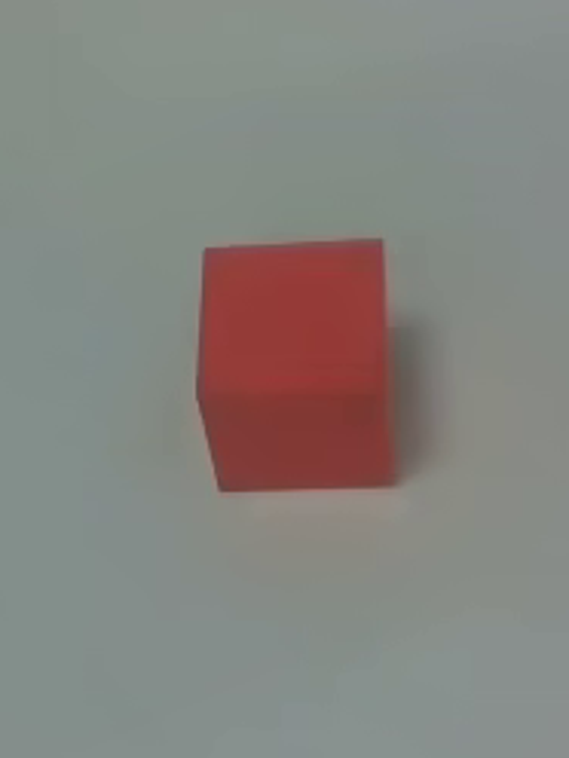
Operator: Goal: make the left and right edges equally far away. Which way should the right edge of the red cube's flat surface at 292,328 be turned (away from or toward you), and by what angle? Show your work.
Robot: Normal (right, down, forward): x=-0.07, y=-0.60, z=-0.80
Result: Turn it away from me by 5°.
